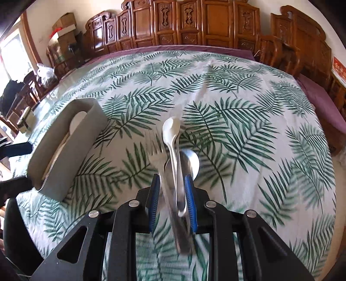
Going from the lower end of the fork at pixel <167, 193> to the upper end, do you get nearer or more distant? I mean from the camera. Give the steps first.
Ends: upper <150, 130>; lower <187, 255>
Axis, lower to upper (right, down, forward): x=-0.28, y=-0.75, z=0.60
Result: more distant
